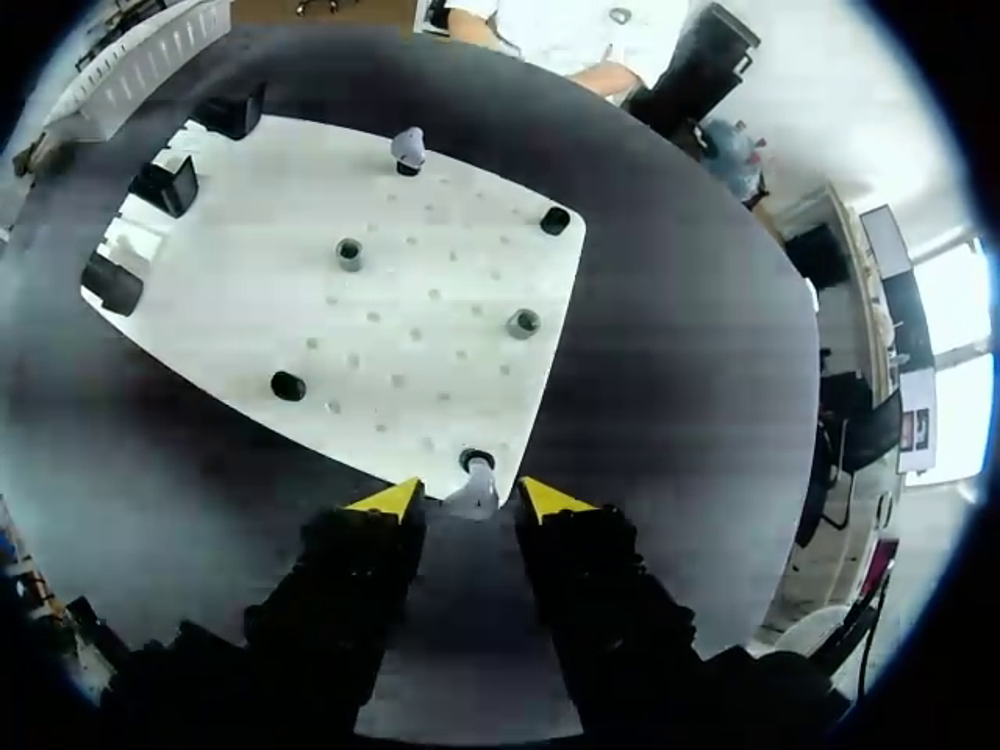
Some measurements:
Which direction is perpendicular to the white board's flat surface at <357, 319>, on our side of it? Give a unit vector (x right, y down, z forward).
(0.29, -0.13, -0.95)
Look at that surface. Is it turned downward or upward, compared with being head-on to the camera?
Up.
